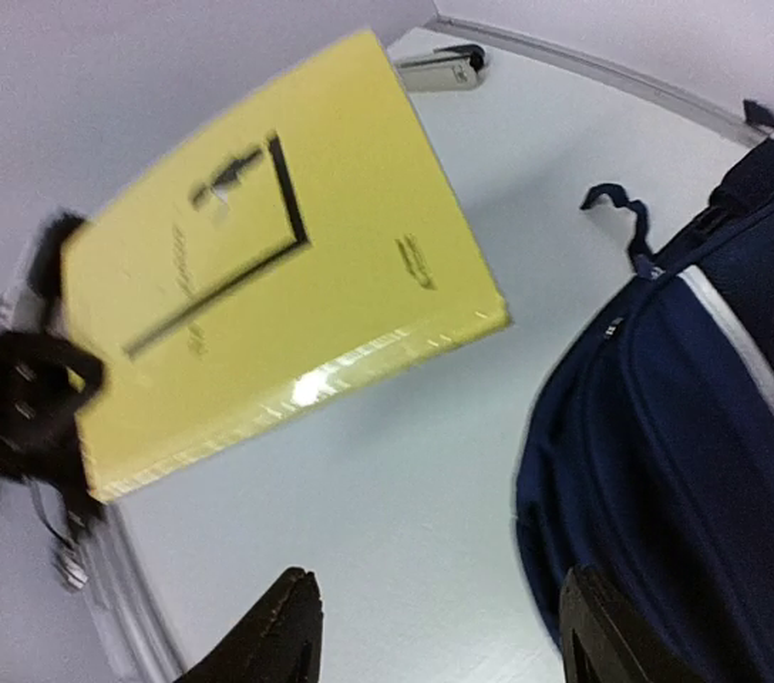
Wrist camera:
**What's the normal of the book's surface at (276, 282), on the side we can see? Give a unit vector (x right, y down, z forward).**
x=-0.37, y=-0.17, z=-0.92

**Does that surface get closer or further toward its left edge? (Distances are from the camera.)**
Further

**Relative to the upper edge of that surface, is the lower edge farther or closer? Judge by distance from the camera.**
Closer

